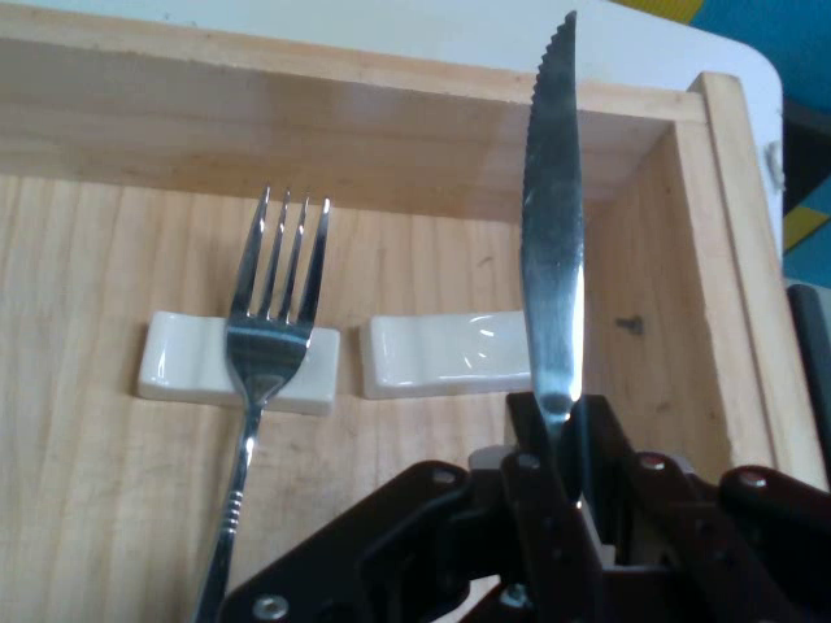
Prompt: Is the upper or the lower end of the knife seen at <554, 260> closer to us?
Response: lower

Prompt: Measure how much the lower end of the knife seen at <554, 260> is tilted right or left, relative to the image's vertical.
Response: 0 deg

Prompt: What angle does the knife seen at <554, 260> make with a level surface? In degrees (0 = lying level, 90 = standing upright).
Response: 17 deg

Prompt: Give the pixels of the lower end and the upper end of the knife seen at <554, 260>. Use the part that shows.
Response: <554, 496> and <555, 13>

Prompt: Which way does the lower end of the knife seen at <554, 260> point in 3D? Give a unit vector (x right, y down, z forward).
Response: [-0.02, 0.99, -0.11]

